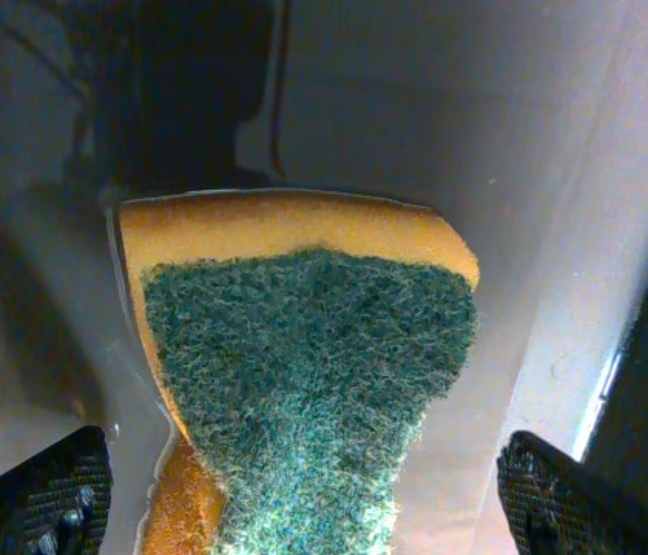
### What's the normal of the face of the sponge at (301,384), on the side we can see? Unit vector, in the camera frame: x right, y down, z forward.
(0.23, 0.33, -0.91)

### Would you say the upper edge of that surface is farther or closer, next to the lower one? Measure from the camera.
Closer.

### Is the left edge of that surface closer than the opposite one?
Yep.

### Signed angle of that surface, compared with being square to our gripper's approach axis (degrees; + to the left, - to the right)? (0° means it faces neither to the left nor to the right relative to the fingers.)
-12

